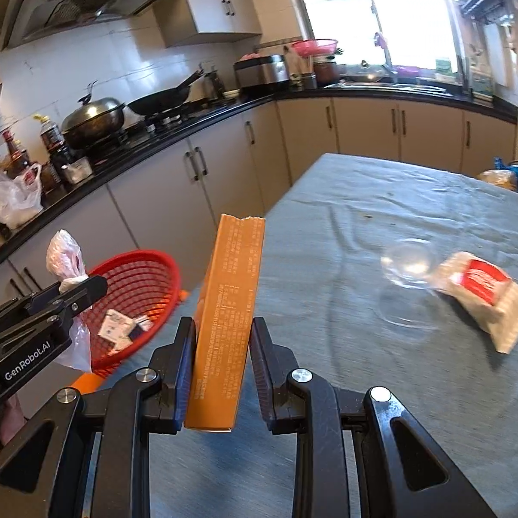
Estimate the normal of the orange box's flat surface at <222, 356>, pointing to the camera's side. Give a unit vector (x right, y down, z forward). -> x=0.25, y=-0.20, z=-0.95
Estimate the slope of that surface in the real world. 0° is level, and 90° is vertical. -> 43 degrees.
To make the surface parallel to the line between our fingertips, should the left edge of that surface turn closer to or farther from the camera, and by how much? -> Turn it 6 degrees farther from the camera.
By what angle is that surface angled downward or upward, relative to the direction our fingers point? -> 27 degrees upward.
